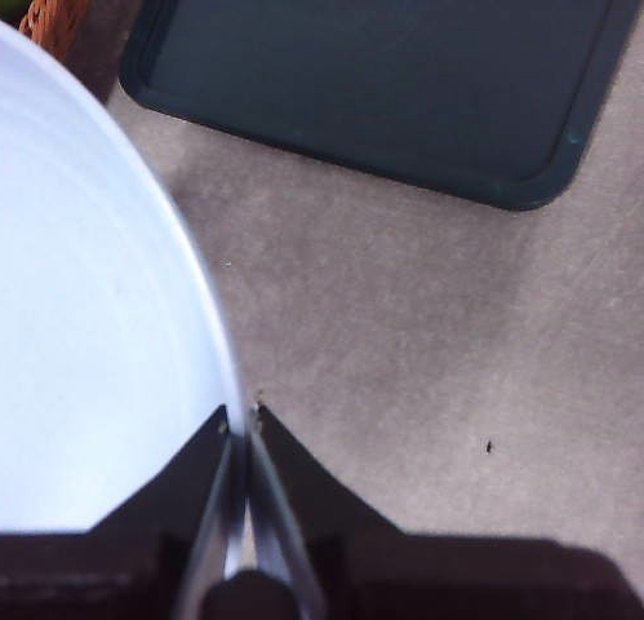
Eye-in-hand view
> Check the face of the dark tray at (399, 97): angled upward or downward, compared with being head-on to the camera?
upward
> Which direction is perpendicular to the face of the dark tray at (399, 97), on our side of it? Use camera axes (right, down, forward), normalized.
[-0.16, -0.16, -0.97]
